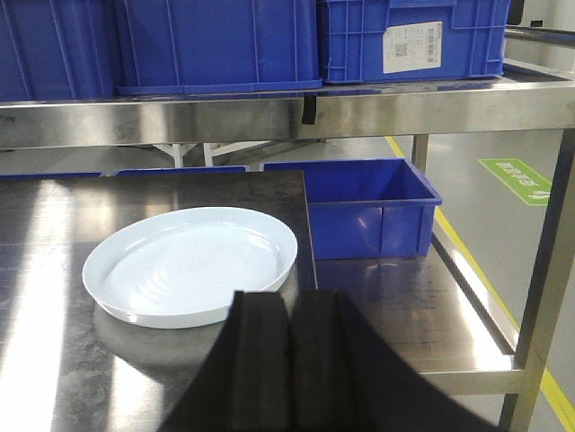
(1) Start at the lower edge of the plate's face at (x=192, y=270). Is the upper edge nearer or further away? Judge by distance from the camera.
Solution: further away
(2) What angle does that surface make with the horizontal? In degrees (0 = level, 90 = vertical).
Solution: 2°
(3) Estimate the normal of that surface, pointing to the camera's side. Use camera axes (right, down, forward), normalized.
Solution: (-0.03, -0.89, -0.46)
